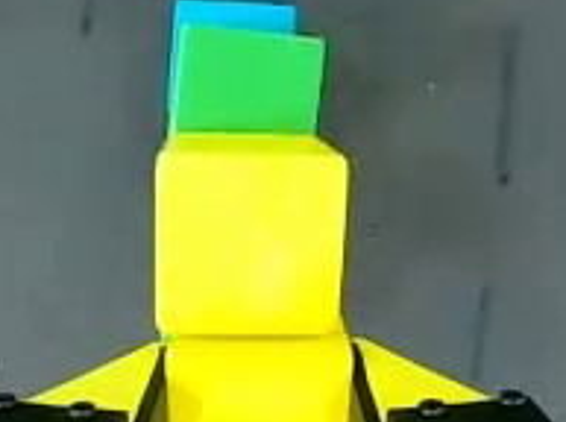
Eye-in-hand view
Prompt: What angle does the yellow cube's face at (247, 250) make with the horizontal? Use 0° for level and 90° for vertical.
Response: 4°

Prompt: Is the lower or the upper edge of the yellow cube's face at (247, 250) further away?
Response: the lower edge

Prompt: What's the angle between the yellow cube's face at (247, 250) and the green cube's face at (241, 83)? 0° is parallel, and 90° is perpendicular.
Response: 4°

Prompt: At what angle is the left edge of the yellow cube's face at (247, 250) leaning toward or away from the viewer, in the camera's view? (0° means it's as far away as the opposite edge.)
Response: 2° toward the viewer

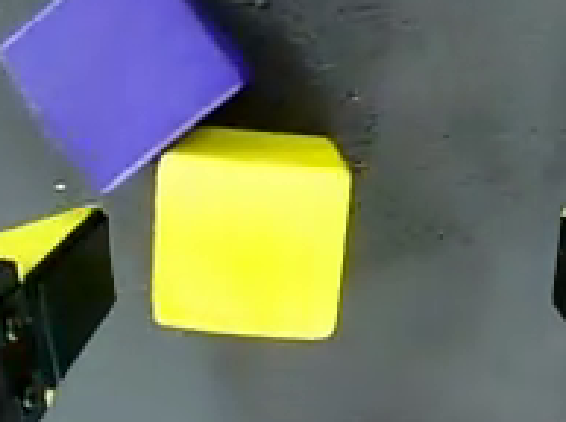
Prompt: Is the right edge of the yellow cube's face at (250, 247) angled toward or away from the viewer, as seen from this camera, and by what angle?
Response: 4° toward the viewer

